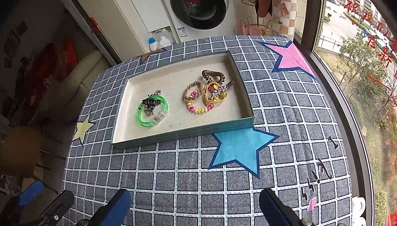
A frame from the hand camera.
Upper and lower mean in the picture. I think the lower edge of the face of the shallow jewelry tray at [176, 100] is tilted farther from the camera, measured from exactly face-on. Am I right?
No

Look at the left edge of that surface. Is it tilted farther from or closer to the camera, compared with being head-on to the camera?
Farther

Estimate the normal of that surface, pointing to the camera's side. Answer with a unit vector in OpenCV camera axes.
x=-0.22, y=-0.55, z=-0.80

